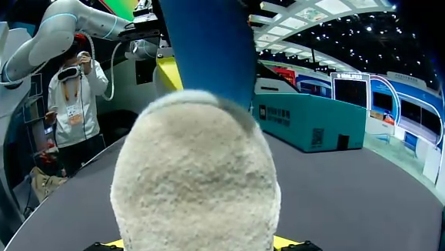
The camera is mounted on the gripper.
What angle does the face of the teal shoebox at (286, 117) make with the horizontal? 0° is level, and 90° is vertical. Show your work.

Normal (right, down, forward): [-0.98, 0.08, -0.19]
Up: [-0.06, -0.99, -0.16]
Result: 89°

